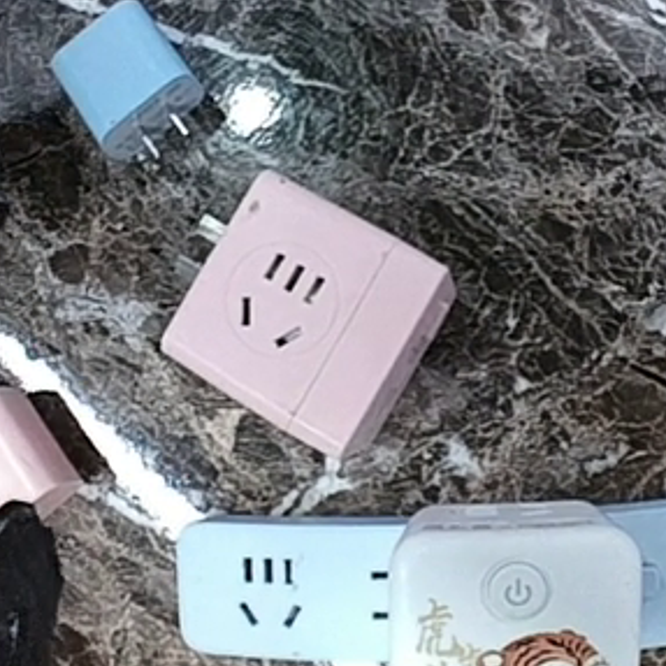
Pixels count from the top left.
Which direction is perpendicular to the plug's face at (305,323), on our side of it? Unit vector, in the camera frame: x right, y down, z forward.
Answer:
x=-0.19, y=-0.08, z=-0.98
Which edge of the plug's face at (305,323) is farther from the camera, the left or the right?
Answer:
left
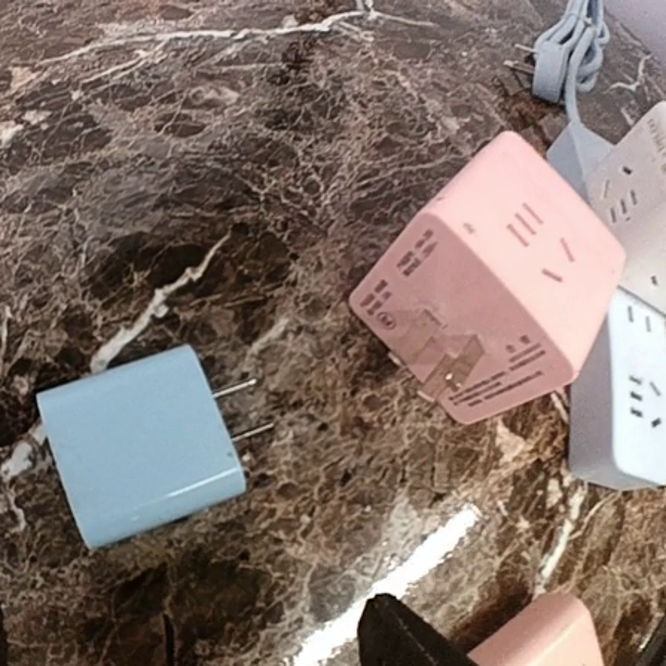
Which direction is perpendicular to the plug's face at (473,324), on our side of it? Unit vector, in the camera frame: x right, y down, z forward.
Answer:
x=-0.61, y=0.61, z=-0.51
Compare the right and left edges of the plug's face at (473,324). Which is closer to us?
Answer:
right
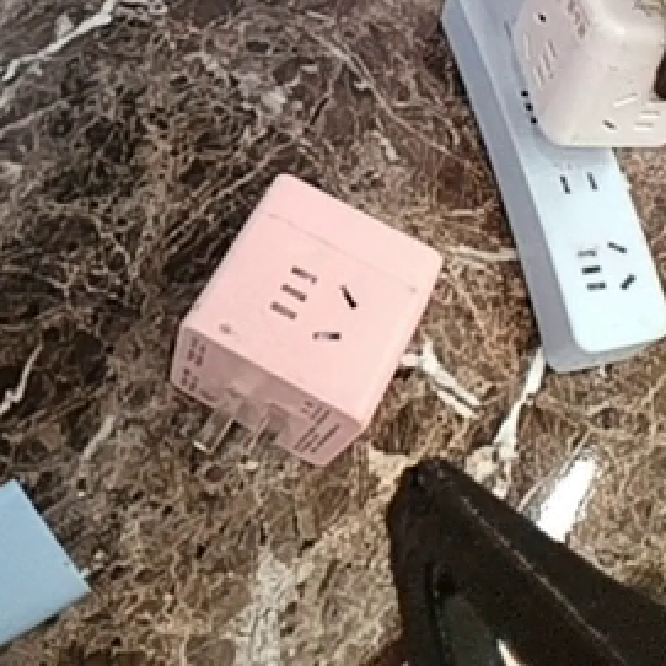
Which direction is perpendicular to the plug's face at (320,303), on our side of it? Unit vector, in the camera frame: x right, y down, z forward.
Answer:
x=0.22, y=-0.35, z=-0.91
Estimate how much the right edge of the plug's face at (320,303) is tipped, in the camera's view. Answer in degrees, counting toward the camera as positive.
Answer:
-13
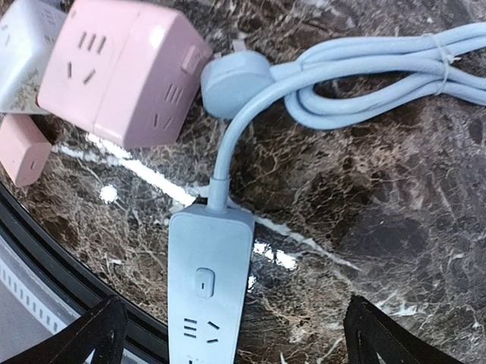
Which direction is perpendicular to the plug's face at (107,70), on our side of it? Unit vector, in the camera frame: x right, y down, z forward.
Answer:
x=-0.12, y=0.15, z=-0.98
